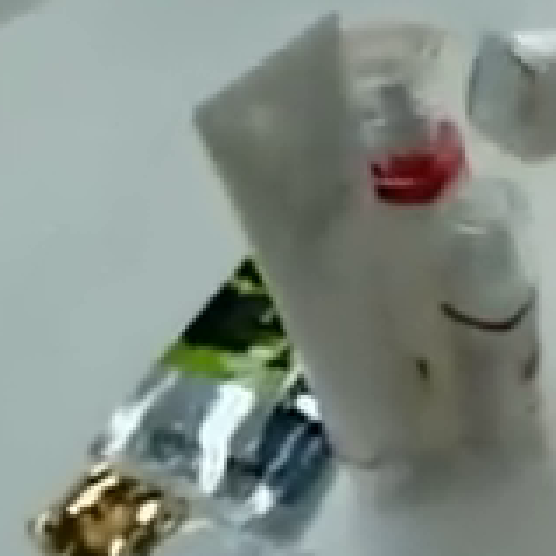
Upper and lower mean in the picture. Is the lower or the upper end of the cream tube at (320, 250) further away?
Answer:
lower
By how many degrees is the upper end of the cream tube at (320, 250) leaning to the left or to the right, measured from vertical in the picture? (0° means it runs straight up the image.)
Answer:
18 degrees left
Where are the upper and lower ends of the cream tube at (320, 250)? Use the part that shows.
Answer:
(253, 40) and (389, 460)
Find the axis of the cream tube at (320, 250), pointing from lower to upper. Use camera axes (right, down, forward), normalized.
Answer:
[-0.29, -0.77, -0.57]
